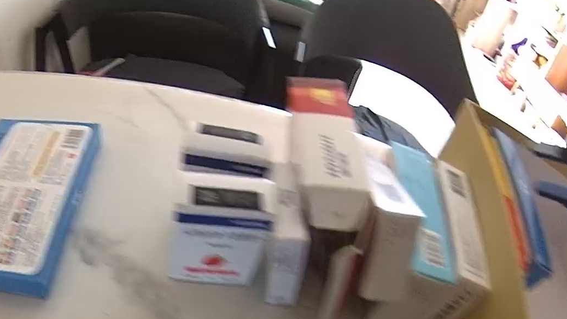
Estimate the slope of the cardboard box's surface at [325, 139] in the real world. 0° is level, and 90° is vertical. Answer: 11 deg
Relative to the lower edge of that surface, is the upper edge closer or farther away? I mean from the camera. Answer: farther away
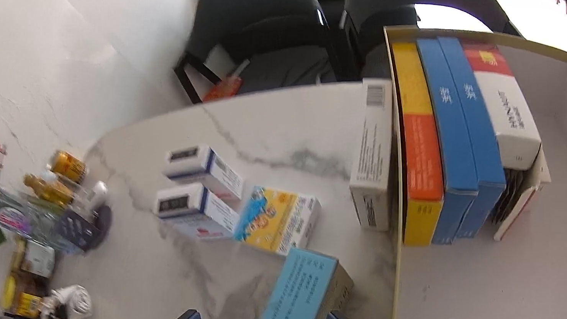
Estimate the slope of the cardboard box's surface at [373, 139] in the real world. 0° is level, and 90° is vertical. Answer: 1 deg
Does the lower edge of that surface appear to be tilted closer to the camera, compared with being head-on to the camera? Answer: yes
